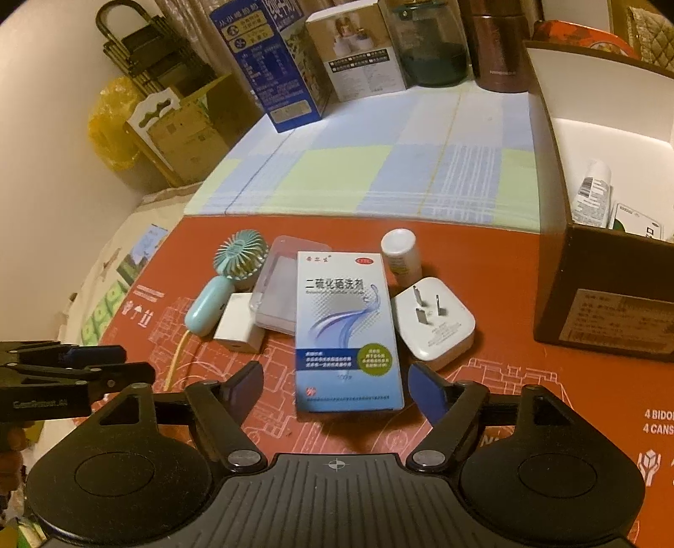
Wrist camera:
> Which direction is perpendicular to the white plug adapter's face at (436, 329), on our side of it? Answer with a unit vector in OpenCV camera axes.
(-0.34, -0.57, -0.75)
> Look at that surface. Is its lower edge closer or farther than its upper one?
closer
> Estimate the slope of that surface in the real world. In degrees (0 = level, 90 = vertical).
1 deg
